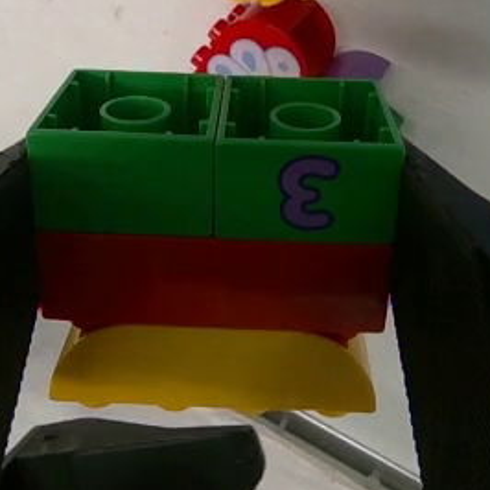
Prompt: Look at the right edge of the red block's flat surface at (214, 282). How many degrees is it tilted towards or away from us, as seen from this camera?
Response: 6 degrees towards us

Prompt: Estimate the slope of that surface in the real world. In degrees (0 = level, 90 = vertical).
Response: 25 degrees

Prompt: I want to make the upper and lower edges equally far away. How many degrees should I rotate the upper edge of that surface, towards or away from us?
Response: turn it 37 degrees away from us

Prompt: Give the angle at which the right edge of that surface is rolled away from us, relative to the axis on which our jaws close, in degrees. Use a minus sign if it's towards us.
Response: -2

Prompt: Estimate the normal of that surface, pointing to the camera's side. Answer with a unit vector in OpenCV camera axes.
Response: (-0.04, 0.55, -0.83)

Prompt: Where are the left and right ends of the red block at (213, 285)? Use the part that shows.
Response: (33, 281) and (389, 287)

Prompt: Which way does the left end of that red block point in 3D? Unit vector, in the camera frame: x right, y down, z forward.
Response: (-1.00, -0.02, 0.04)

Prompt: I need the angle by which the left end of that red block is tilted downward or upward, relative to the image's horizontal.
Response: 1 degree upward

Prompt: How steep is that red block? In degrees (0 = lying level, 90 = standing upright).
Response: 24 degrees

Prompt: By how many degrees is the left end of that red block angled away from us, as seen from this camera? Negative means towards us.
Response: 5

